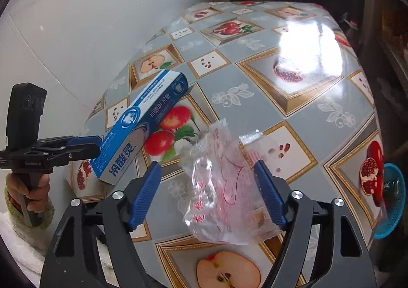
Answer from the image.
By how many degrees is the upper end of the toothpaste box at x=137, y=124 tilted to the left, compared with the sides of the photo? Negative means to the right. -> -36
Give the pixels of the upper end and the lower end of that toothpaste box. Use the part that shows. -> x=180, y=71 and x=100, y=180
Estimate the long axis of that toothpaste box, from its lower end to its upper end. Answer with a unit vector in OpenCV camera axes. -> (0.54, -0.82, 0.17)
